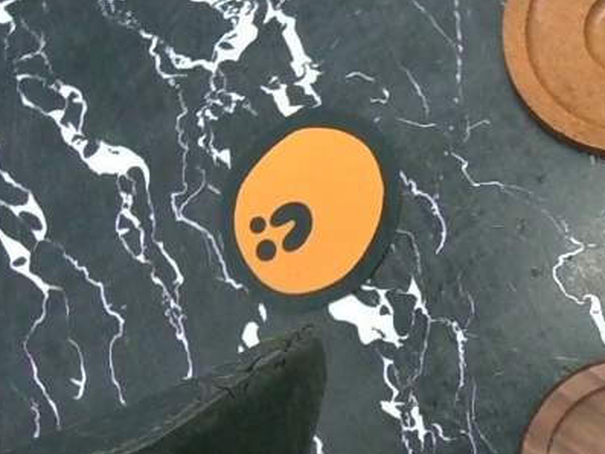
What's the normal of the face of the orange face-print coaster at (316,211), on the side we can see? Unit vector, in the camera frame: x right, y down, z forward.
(-0.42, -0.16, -0.90)
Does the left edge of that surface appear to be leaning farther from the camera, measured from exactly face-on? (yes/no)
Yes
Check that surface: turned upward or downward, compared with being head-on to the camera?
Up
